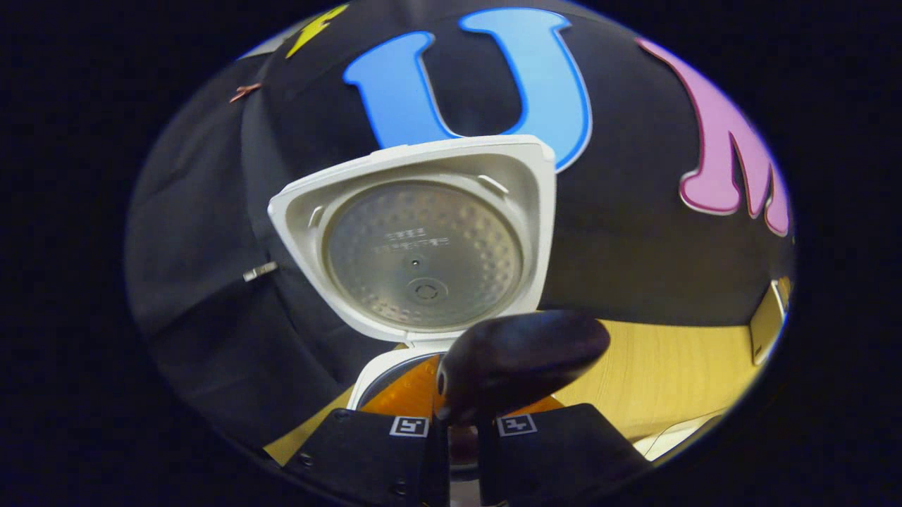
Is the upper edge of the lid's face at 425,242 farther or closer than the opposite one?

closer

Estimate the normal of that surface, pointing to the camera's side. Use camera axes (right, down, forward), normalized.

[0.02, 0.57, -0.82]

